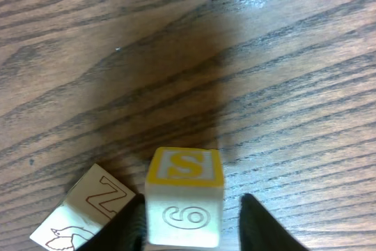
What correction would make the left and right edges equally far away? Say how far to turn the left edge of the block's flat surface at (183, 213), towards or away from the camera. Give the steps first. Normal (right, down, forward): [-0.01, 0.27, -0.96]
Result: turn it 2 degrees towards the camera
